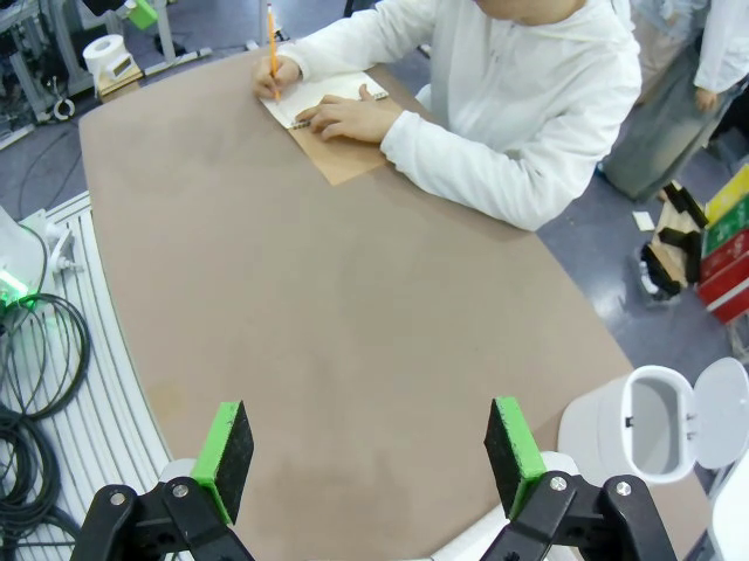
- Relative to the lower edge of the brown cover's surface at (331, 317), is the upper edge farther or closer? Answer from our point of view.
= Farther
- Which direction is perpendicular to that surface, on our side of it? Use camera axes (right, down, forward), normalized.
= (0.13, -0.46, -0.88)
